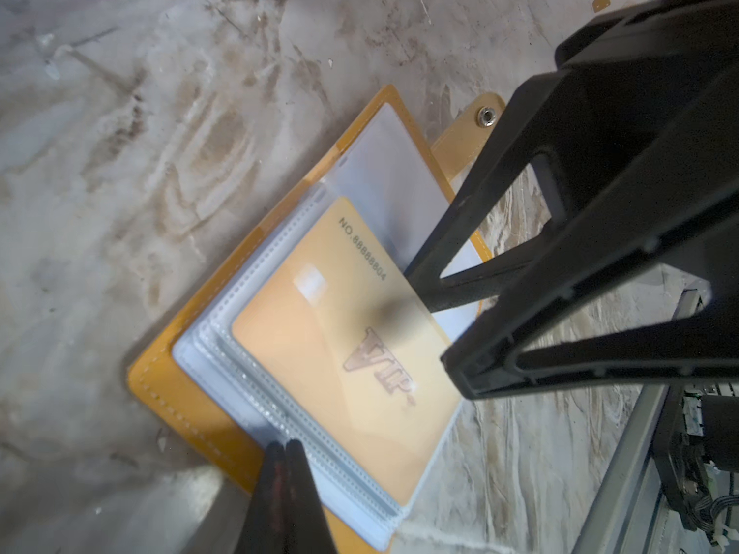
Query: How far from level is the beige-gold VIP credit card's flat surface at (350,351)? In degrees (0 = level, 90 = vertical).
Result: 8°.
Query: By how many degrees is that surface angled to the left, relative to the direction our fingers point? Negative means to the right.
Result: -30
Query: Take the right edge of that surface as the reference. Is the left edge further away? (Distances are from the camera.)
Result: No.
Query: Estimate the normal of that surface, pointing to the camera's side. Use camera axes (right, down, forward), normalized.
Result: x=0.66, y=-0.07, z=-0.75
